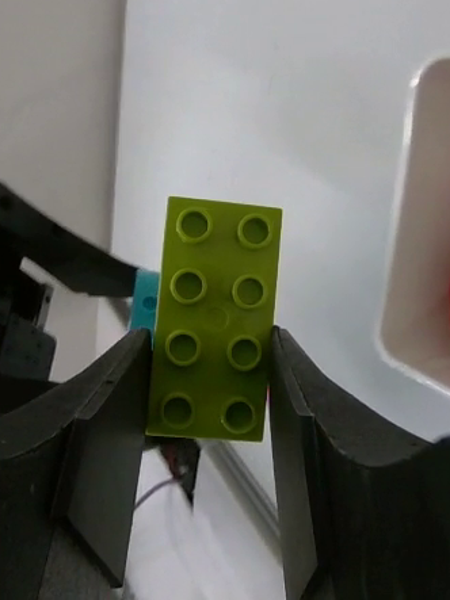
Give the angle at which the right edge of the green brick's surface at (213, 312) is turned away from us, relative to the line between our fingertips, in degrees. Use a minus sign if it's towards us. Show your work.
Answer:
Normal (right, down, forward): x=0.05, y=-0.08, z=-1.00
Line between the fingertips: x=1.00, y=0.00, z=-0.02
Result: 4
